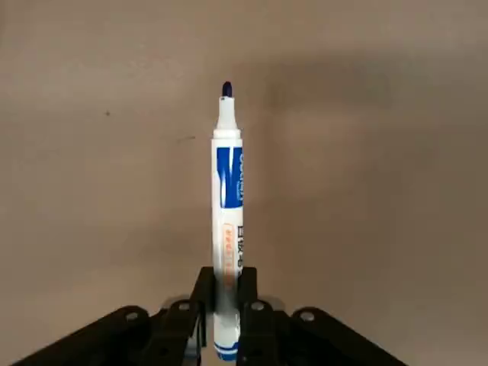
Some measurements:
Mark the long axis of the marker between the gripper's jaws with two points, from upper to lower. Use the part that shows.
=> (227, 81) and (226, 360)
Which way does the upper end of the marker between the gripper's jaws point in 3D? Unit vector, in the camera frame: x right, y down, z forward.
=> [0.01, -1.00, -0.09]
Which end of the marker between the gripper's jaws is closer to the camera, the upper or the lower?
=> upper
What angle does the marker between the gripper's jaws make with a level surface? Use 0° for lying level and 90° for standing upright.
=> 12 degrees
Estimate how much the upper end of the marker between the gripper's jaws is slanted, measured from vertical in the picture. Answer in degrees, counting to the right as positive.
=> 0
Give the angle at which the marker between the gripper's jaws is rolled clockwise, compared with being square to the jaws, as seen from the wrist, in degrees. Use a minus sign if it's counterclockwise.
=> 1
